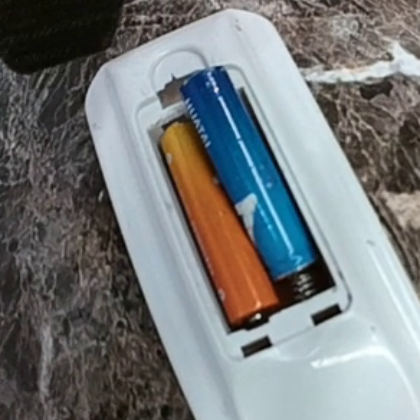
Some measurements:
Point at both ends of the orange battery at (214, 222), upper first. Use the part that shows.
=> (171, 123) and (259, 319)
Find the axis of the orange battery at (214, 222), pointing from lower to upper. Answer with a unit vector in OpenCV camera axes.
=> (-0.38, -0.83, 0.40)
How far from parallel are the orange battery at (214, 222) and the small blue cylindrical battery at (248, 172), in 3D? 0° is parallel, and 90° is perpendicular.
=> 8 degrees.
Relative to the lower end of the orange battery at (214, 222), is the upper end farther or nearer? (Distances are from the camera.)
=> Farther.
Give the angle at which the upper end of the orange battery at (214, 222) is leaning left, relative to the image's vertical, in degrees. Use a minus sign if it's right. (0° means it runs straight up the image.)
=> 24
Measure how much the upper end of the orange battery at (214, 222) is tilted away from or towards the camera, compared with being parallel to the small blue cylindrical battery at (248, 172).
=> 8 degrees away.
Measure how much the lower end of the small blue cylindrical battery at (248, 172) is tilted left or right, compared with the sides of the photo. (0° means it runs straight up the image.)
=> 26 degrees right.
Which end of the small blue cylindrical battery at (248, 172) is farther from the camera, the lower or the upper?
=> Upper.
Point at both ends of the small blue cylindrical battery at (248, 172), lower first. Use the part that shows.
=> (297, 272) and (199, 71)
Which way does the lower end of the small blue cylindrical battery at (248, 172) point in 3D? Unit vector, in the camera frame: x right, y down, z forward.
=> (0.41, 0.87, -0.27)
